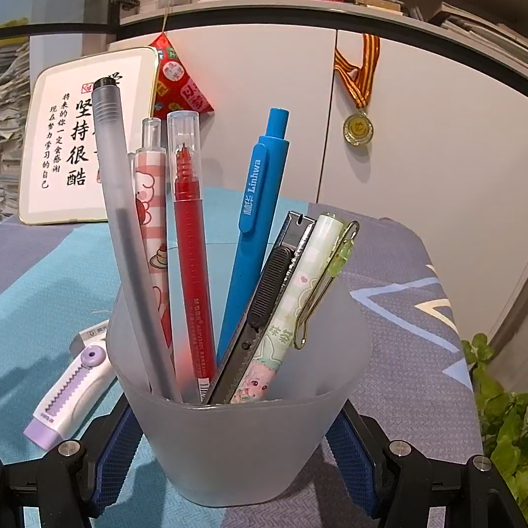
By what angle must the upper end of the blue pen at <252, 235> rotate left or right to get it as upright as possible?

Turn it 8 deg left

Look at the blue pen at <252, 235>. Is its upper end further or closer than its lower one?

Closer

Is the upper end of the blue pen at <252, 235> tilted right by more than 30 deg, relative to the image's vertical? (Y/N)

N

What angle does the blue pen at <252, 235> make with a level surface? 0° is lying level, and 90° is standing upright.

76 deg

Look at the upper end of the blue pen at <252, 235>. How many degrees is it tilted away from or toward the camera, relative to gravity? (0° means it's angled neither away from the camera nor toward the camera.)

12 deg away from the camera

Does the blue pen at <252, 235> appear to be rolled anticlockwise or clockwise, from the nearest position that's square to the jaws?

Clockwise

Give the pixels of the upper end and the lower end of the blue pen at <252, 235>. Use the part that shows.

<282, 109> and <222, 362>

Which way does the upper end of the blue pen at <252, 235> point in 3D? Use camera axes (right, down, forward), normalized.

[0.24, -0.92, -0.32]

